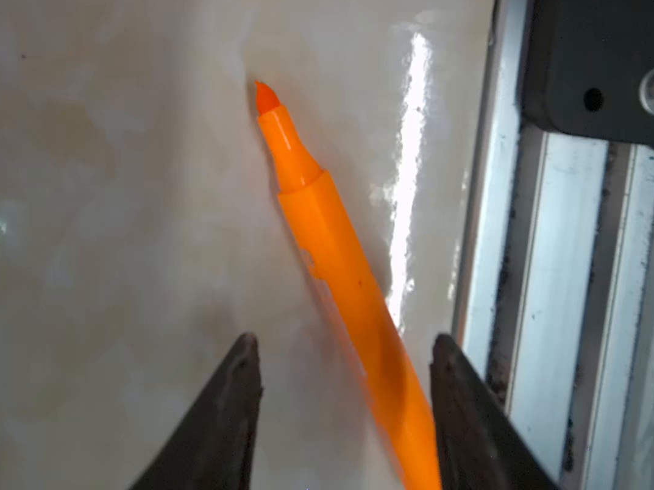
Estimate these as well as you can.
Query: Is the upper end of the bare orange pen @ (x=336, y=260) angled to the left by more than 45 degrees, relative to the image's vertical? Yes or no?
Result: No.
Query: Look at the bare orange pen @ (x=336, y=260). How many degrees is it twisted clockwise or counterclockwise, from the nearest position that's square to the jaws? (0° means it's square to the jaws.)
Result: CCW by 26 degrees.
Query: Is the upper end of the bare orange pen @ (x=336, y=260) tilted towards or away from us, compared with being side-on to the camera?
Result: Towards.
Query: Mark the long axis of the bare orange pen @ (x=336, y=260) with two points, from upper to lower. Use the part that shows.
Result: (x=258, y=81) and (x=436, y=489)
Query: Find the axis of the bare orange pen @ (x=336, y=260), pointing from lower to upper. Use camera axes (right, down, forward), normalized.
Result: (-0.42, -0.86, -0.30)
